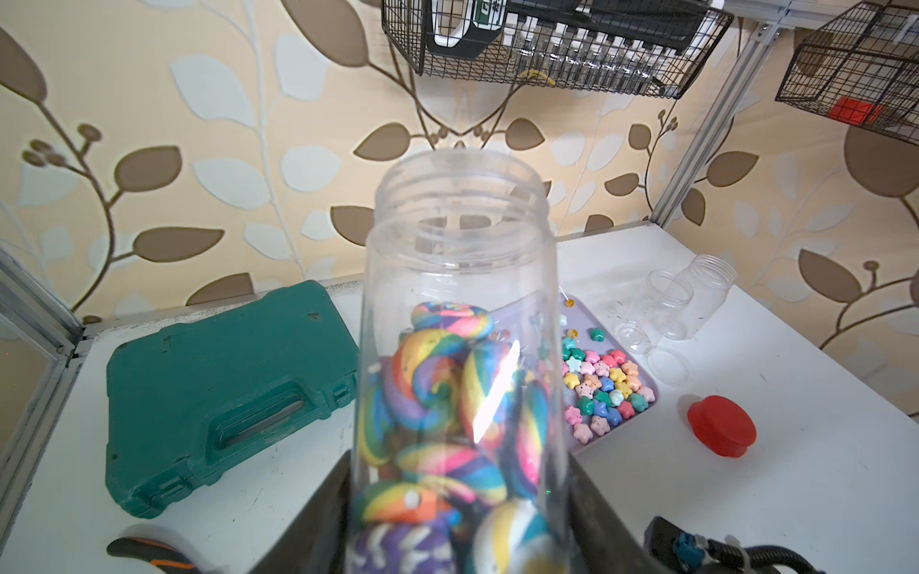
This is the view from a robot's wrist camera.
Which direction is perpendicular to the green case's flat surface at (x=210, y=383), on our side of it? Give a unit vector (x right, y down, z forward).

[0.12, -0.71, -0.69]

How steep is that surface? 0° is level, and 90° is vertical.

1 degree

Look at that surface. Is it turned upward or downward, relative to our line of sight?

upward

